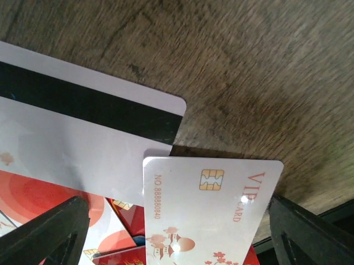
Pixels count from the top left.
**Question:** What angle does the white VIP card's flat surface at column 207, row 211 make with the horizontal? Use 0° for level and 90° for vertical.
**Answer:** 2°.

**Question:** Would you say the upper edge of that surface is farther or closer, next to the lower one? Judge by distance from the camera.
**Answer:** Closer.

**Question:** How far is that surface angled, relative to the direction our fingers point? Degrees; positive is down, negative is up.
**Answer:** 5

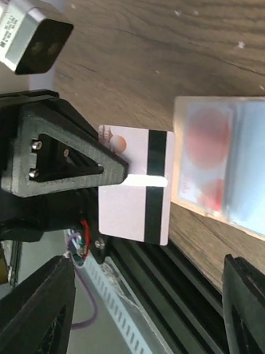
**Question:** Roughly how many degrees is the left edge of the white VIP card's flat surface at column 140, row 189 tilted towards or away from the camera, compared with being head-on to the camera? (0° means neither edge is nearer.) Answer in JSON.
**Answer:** {"direction": "away", "degrees": 23}

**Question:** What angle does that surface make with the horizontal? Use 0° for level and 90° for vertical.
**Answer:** 36°.

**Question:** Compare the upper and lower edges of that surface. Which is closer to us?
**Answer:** Upper.

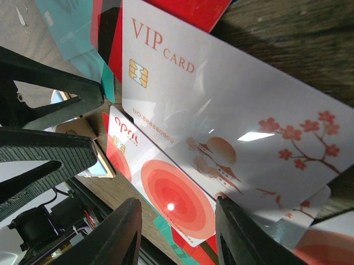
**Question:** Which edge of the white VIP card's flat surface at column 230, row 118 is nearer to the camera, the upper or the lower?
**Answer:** Upper.

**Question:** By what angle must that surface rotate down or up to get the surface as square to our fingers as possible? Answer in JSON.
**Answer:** {"turn": "up", "degrees": 11}

